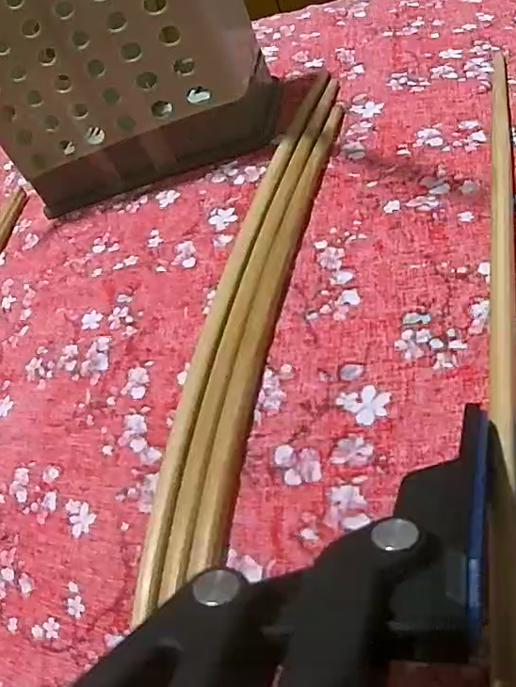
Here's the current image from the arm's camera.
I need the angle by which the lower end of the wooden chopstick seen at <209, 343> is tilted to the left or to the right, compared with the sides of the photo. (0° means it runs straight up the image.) 18° left
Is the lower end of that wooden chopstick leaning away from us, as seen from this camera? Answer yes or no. no
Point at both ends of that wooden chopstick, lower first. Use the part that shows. <140, 625> and <323, 73>
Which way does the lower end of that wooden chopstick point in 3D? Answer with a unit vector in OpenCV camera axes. [-0.26, 0.84, -0.48]
